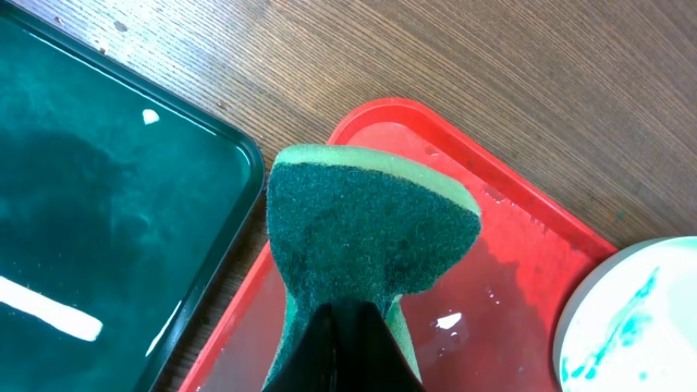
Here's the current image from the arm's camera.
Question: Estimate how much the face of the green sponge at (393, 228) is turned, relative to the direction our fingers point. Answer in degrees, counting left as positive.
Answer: -12

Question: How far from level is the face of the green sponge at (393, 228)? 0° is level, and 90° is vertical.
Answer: 14 degrees.

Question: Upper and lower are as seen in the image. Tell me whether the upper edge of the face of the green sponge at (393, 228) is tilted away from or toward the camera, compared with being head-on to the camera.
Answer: Toward the camera.

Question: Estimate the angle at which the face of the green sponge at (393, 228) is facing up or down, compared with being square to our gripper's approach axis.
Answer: Up by 6 degrees.

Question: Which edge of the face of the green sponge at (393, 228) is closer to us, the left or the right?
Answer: The left edge.

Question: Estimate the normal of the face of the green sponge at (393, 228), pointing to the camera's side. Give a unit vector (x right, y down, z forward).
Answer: x=0.20, y=0.33, z=-0.92

